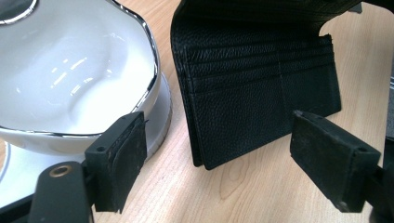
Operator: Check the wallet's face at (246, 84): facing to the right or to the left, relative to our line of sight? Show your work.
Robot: Normal (right, down, forward): [0.45, -0.01, -0.89]
Result: Right
